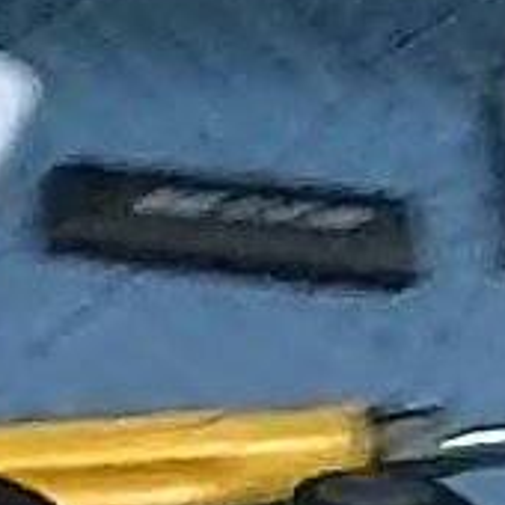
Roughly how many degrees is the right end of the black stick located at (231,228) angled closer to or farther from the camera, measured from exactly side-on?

Farther from the camera by 12 degrees.

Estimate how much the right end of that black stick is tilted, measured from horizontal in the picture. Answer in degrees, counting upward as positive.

-6

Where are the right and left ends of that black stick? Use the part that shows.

(424,248) and (36,205)

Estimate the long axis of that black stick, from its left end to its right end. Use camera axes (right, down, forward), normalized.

(0.97, 0.12, 0.22)

